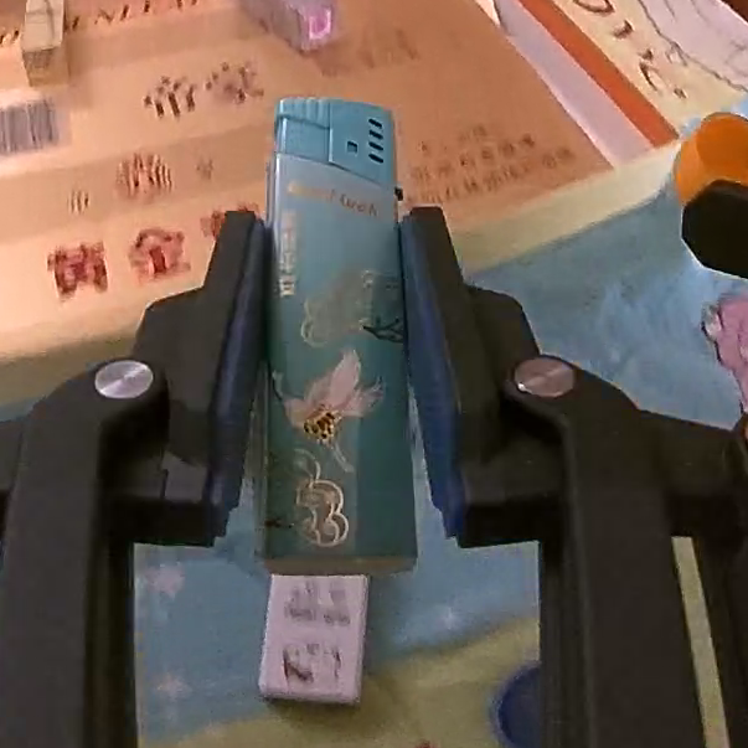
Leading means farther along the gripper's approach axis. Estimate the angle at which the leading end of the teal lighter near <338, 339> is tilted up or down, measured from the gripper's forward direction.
39° up

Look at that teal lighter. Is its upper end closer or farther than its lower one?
farther

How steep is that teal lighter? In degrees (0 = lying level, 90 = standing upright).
16°

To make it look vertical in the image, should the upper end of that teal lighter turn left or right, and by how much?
turn it 1° right

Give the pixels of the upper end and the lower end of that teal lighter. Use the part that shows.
<334, 98> and <342, 577>

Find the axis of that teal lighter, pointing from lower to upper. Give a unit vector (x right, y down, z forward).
[-0.04, -0.98, 0.17]

